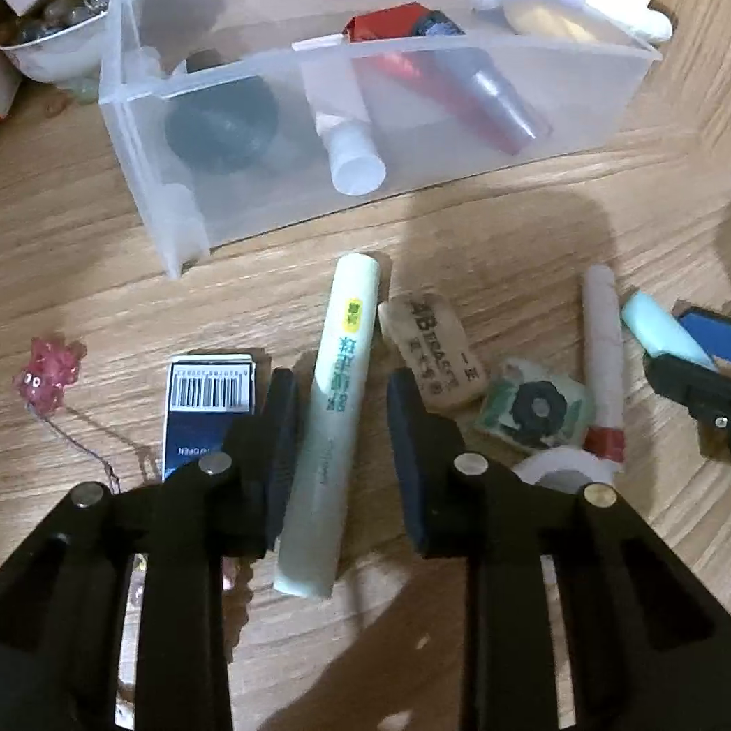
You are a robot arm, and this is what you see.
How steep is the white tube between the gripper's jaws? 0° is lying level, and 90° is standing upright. 1 deg
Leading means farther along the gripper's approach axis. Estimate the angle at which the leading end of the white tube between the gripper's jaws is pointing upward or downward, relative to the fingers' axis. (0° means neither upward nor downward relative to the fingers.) upward by 40 deg
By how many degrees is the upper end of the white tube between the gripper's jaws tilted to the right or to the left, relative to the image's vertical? to the right by 10 deg
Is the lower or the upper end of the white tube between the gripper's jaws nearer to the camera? the lower end
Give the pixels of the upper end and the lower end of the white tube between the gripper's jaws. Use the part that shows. column 360, row 254 and column 301, row 596
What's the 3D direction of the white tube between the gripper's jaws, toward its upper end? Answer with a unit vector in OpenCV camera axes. (0.13, -0.92, 0.38)
